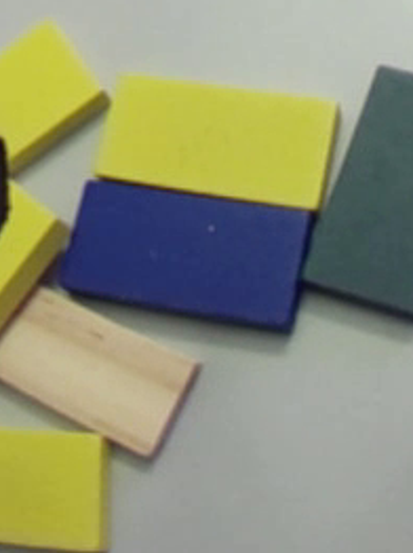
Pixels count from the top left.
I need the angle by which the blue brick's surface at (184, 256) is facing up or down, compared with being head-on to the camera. Up by 13°.
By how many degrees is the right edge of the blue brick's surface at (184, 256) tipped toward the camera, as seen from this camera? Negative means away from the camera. 15
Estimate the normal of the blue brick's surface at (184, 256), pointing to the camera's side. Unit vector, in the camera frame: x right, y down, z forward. x=-0.23, y=-0.20, z=-0.95
